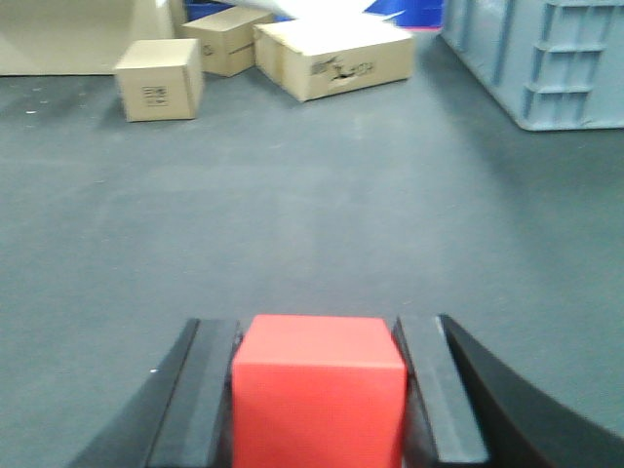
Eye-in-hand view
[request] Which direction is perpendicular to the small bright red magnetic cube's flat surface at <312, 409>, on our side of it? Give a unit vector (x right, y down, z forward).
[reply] x=-0.02, y=0.24, z=-0.97
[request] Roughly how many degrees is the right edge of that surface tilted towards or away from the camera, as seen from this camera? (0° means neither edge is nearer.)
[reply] Towards the camera by 2 degrees.
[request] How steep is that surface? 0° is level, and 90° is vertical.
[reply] 65 degrees.
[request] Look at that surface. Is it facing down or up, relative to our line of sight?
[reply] Down.
